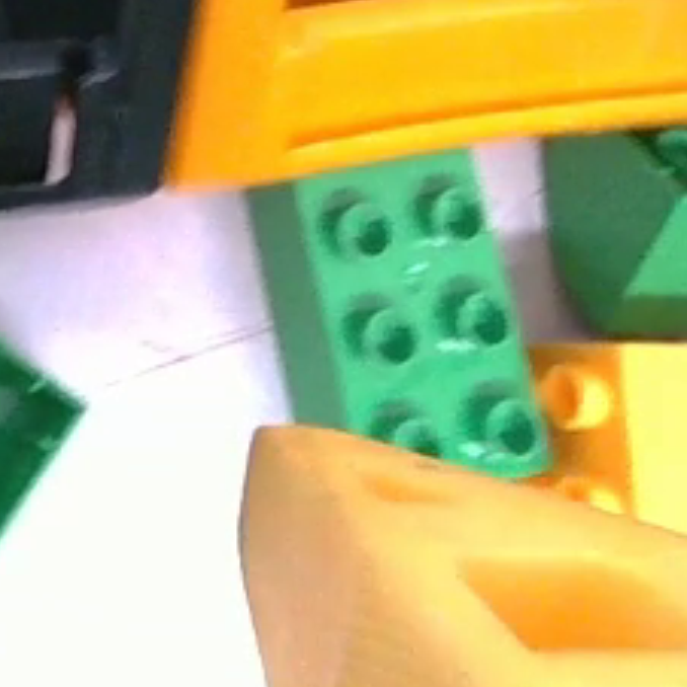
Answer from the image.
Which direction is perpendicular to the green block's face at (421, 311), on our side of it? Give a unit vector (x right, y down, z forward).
x=0.46, y=-0.03, z=-0.89

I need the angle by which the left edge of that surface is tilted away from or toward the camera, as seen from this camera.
toward by 31 deg

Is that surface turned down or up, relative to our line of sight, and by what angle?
up by 4 deg

